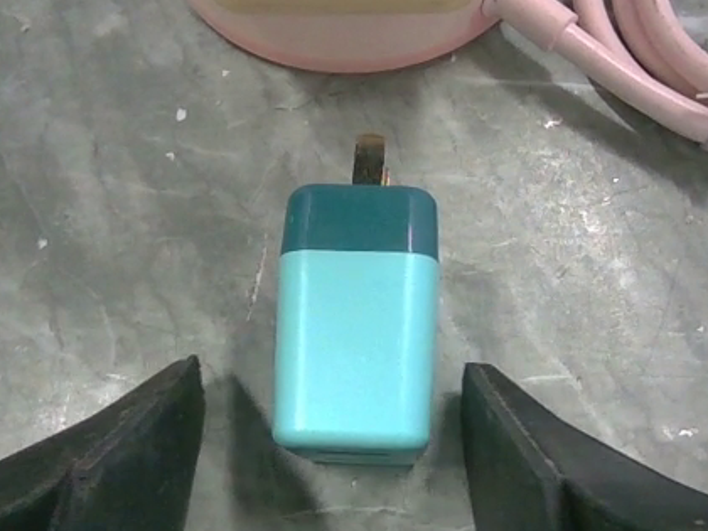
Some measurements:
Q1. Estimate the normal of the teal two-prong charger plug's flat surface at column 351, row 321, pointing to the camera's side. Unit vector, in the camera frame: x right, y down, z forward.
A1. x=-0.04, y=-0.31, z=-0.95

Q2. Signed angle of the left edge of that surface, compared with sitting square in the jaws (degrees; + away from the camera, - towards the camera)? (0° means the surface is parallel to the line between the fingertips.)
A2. 2

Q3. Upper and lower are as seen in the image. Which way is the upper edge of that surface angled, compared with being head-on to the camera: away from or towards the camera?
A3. away from the camera

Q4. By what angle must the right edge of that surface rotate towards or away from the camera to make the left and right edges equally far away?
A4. turn it away from the camera by 3°

